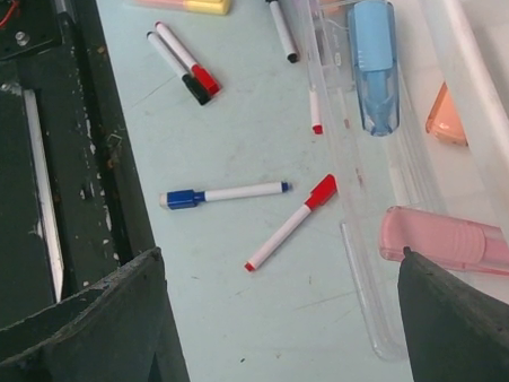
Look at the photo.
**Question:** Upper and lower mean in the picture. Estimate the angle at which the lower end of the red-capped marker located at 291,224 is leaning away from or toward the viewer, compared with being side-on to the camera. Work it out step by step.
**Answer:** Ends: lower 247,270; upper 335,179
Axis, upper to lower (right, down, forward): (-0.70, 0.70, -0.10)
Result: 6 degrees toward

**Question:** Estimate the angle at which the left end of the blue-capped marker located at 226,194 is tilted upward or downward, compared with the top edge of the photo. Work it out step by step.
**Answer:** Ends: left 160,201; right 290,186
Result: 7 degrees down

